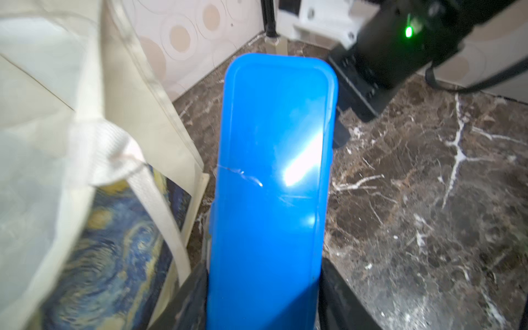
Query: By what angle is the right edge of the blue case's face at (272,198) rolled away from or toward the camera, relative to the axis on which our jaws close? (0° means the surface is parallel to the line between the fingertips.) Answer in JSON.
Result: {"direction": "toward", "degrees": 2}
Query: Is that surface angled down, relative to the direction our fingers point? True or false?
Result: False.
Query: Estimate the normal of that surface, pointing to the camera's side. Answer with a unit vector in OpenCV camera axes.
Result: (-0.03, 0.00, -1.00)
